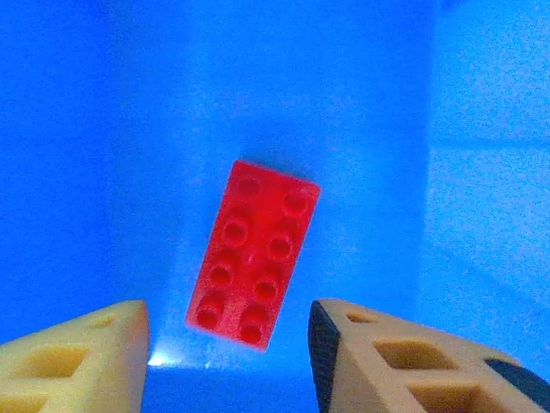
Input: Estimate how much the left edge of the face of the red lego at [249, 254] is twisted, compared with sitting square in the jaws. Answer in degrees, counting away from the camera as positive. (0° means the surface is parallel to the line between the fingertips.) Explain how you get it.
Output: Normal (right, down, forward): (0.01, 0.15, -0.99)
Line between the fingertips: (0.99, -0.02, 0.12)
Result: 6
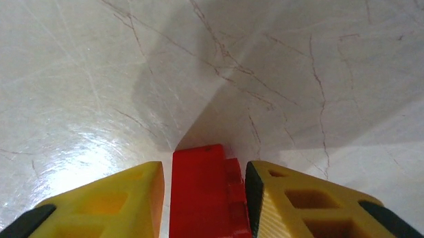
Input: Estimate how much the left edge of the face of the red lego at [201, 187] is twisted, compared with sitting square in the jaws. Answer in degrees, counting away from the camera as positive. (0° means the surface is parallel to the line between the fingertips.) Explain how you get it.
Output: Normal (right, down, forward): (-0.13, -0.70, -0.70)
Line between the fingertips: (1.00, -0.01, 0.03)
Result: 8
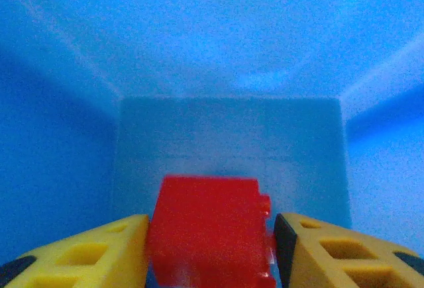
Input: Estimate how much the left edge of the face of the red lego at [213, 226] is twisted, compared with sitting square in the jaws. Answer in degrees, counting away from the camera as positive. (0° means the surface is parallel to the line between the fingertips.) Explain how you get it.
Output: Normal (right, down, forward): (-0.06, -0.67, -0.74)
Line between the fingertips: (1.00, -0.01, 0.00)
Result: 3
